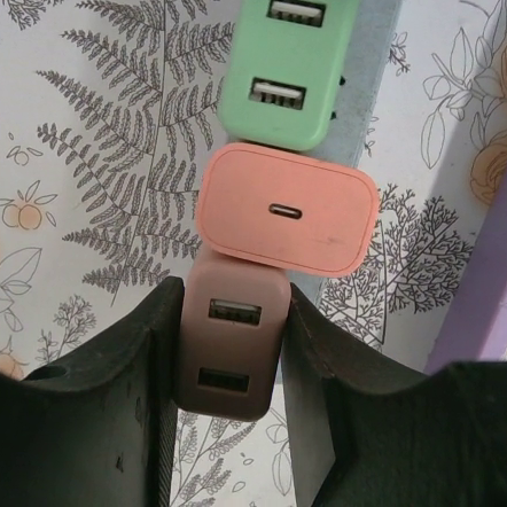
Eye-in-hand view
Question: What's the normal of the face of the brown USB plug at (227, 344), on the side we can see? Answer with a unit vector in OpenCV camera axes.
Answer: [0.00, 0.19, -0.98]

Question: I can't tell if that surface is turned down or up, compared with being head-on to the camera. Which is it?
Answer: down

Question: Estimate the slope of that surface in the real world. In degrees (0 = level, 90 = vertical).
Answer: 2°

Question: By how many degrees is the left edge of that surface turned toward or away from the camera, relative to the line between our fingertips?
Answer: 2° away

